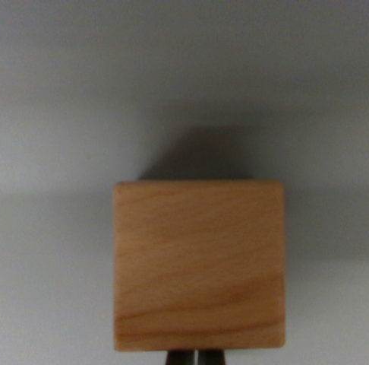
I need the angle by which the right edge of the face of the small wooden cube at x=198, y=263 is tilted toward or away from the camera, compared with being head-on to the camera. 0°
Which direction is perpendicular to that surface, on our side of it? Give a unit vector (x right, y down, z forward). (-0.03, -0.03, -1.00)
